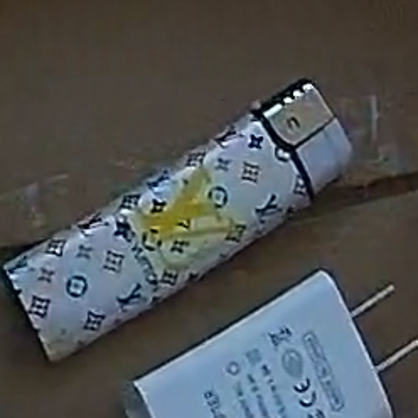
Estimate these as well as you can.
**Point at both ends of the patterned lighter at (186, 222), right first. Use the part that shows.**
(337, 116) and (28, 319)

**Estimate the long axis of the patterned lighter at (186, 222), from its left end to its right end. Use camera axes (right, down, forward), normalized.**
(0.82, -0.49, 0.30)

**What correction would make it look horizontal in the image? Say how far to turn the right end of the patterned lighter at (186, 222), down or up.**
turn it down by 33°

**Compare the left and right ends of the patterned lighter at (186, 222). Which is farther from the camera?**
the right end

